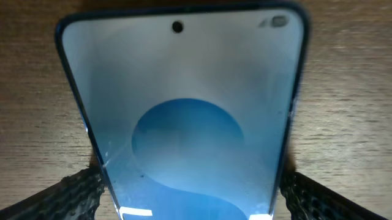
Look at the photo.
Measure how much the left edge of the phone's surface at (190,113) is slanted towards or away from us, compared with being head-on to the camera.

away by 2 degrees

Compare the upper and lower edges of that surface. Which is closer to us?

upper

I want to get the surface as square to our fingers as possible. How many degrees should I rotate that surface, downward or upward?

0 degrees

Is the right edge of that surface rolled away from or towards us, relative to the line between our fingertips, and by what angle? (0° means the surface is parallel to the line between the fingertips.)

0 degrees

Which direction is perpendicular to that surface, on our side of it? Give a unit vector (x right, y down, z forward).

x=-0.01, y=0.45, z=-0.90

